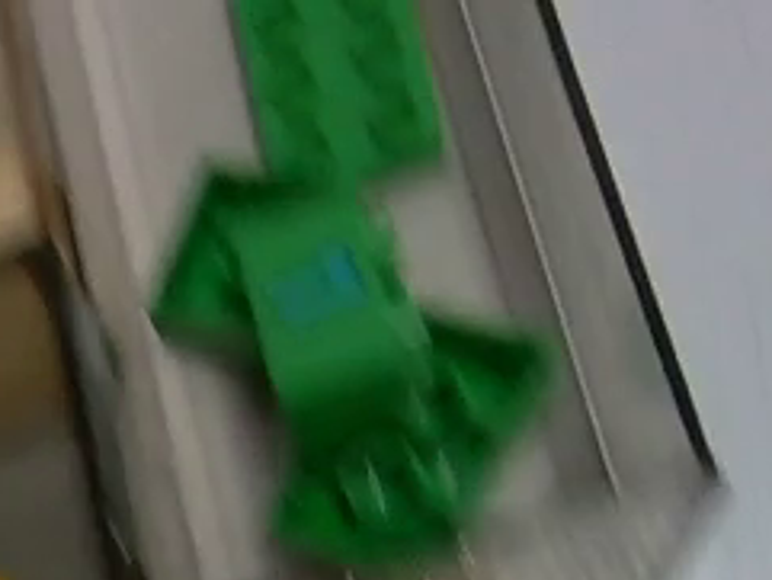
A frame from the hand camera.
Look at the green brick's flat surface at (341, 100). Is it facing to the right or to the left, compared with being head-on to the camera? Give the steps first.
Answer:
Normal (right, down, forward): (-0.14, -0.44, -0.89)
Result: left
